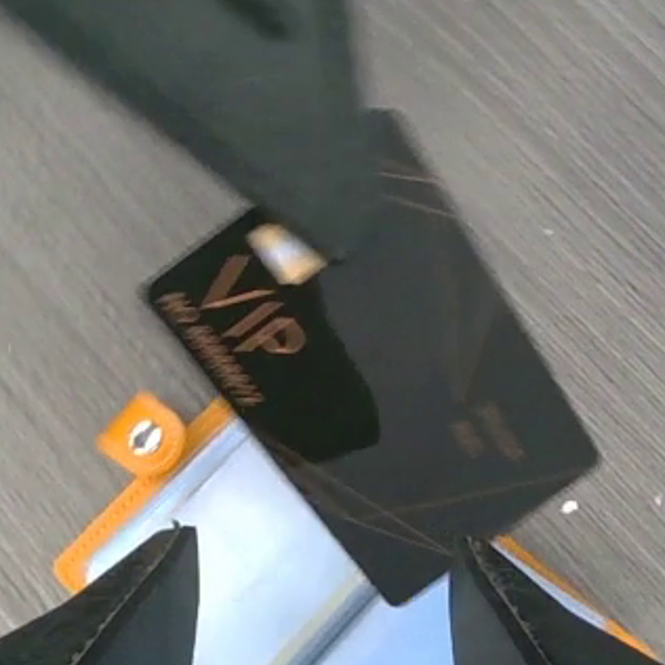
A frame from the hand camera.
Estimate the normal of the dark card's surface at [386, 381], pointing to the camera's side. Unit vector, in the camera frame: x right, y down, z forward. [0.25, 0.23, -0.94]
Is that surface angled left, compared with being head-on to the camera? No.
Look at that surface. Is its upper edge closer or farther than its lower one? Closer.
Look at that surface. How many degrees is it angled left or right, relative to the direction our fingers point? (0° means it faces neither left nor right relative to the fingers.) Right by 17 degrees.
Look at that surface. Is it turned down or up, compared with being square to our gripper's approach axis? Up.
